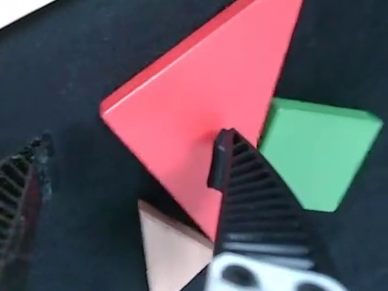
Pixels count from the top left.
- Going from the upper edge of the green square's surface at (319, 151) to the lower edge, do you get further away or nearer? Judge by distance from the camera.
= Further away
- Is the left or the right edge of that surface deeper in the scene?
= Right
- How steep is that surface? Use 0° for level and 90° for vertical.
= 2 degrees
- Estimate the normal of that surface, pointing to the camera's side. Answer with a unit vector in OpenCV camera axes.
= x=0.24, y=0.53, z=-0.82
